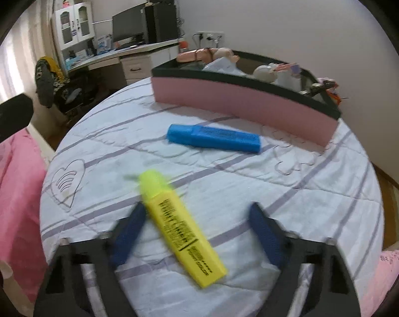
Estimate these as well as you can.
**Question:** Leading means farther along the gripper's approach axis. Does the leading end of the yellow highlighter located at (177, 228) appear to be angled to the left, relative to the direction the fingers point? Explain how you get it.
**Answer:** Ends: upper (143, 172); lower (216, 280)
Axis, lower to upper (right, down, forward): x=-0.58, y=-0.65, z=0.49
Fingers: x=-0.02, y=-0.22, z=0.97
Result: Yes

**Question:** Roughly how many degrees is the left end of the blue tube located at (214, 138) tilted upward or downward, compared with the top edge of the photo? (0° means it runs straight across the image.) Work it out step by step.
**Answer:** Ends: left (166, 133); right (260, 145)
Result: 7° upward

